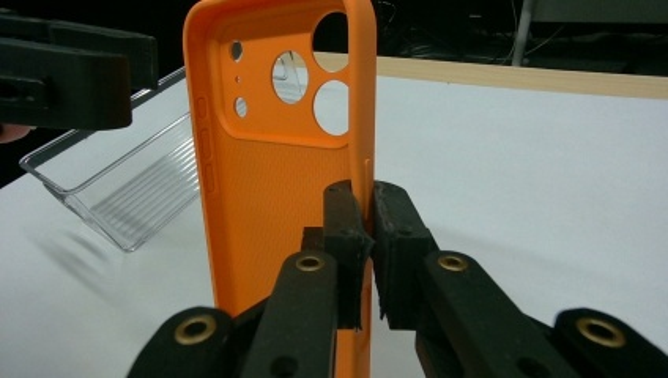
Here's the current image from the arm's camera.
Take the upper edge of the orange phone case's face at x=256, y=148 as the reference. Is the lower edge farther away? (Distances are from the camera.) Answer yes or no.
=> Yes.
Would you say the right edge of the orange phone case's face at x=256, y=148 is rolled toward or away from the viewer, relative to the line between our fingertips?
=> Toward the viewer.
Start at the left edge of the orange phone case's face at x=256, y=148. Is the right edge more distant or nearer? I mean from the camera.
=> Nearer.
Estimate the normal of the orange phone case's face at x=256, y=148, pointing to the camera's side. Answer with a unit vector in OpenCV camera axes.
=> (-0.46, 0.25, -0.85)
